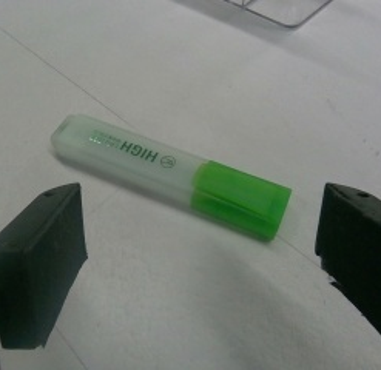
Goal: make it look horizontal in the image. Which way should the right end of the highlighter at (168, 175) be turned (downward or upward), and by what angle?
Turn it 21 degrees up.

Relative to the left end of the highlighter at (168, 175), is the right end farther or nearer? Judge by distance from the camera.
Nearer.

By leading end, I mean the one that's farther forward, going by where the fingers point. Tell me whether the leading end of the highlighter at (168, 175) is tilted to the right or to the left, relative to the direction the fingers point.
Left.

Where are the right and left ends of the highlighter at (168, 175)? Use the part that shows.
(282, 219) and (54, 129)

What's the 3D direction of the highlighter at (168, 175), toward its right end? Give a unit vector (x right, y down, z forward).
[0.90, 0.36, -0.24]

